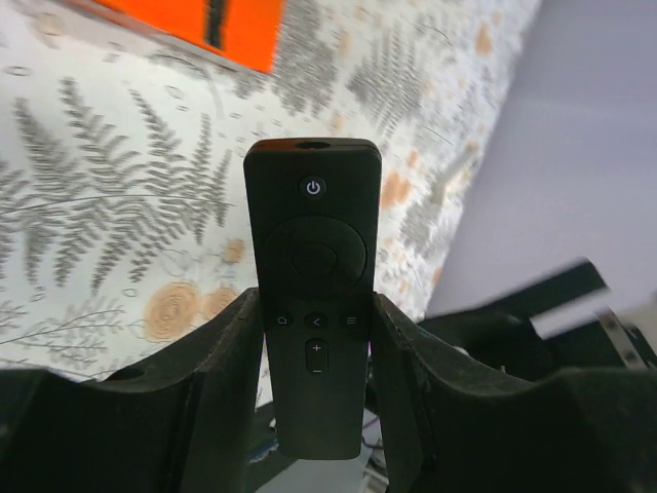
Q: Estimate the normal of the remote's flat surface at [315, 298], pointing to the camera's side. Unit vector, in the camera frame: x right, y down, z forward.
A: x=0.04, y=0.50, z=-0.86
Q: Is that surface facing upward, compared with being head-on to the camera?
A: Nope.
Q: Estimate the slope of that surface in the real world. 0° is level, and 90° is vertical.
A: 53°.
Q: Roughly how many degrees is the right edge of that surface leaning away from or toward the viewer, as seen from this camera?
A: 1° away.
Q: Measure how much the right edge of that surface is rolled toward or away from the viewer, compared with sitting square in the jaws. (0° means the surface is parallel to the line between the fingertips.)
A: 2° away.
